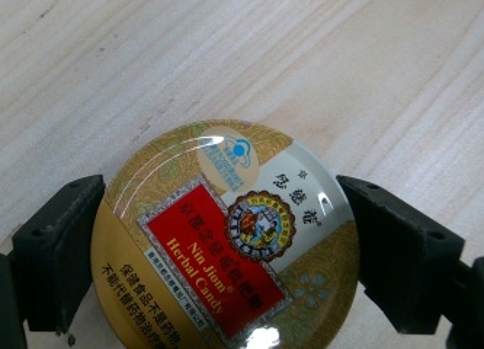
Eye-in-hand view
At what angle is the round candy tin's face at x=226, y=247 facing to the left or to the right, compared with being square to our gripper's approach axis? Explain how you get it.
Normal (right, down, forward): (0.16, -0.11, -0.98)
Fingers: (-0.15, -0.30, 0.94)
Result: 0°.
